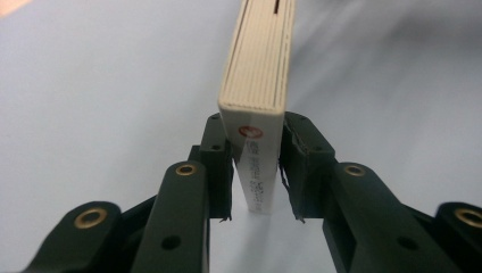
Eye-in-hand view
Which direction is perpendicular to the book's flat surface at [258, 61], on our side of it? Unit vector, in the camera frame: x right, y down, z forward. [-0.07, -0.37, -0.92]
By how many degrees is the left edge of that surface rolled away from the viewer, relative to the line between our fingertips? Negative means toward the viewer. 4
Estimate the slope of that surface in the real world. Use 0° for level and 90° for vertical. 6 degrees
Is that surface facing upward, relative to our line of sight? Yes
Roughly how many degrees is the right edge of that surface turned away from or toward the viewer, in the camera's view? 1 degree toward
